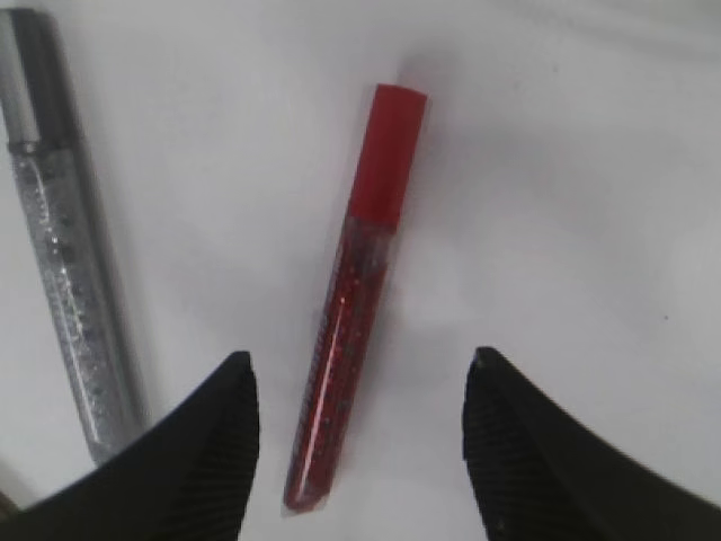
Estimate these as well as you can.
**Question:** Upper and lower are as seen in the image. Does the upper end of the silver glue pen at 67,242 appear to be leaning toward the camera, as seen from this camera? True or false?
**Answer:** true

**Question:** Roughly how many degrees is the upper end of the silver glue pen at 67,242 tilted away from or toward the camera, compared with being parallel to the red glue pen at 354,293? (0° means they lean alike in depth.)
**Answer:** 10° away from the camera

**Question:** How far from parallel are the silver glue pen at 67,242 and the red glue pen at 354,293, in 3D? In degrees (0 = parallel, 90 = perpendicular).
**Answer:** 17°

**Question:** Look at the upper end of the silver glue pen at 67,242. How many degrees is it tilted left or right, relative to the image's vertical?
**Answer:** 13° left

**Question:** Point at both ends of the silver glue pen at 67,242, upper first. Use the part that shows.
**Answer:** 15,9 and 115,457

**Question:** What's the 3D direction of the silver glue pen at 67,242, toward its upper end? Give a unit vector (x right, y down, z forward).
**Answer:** x=-0.07, y=-0.95, z=-0.32

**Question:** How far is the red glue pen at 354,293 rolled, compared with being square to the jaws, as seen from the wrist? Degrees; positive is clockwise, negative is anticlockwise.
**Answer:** 13

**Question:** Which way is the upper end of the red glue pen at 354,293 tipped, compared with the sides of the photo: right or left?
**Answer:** right

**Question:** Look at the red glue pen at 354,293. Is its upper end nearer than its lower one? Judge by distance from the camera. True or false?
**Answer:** true

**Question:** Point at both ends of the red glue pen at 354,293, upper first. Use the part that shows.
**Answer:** 404,88 and 300,513

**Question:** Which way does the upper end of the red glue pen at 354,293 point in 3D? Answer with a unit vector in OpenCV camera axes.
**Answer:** x=0.22, y=-0.91, z=-0.35

